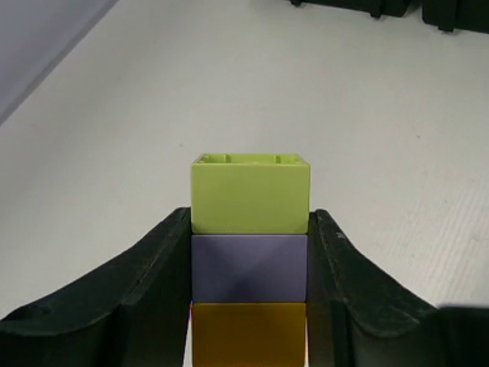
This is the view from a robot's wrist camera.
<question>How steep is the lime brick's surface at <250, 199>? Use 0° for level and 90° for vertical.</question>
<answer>43°</answer>
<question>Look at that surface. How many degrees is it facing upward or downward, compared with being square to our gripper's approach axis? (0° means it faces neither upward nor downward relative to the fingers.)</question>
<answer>42° up</answer>
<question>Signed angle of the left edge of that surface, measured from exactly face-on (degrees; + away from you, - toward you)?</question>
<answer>1</answer>
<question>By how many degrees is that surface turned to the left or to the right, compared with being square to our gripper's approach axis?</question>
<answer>2° right</answer>
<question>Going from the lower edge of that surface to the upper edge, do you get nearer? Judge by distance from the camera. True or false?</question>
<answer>true</answer>
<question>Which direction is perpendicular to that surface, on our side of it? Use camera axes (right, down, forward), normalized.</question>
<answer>(-0.02, 0.18, -0.98)</answer>
